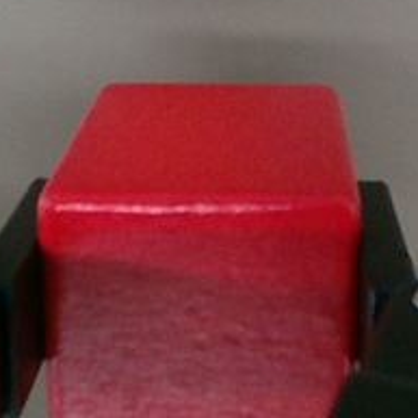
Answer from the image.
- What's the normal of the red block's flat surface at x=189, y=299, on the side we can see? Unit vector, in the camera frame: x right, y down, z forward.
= (-0.06, 0.51, -0.86)
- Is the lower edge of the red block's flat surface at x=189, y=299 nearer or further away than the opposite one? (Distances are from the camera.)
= Further away.
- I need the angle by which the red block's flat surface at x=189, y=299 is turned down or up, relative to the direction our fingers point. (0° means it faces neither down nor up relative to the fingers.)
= Down by 6 deg.
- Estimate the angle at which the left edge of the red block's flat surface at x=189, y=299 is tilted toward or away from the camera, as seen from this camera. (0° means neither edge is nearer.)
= Away by 5 deg.
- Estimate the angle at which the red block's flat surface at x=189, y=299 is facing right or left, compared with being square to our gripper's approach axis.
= 0 deg.
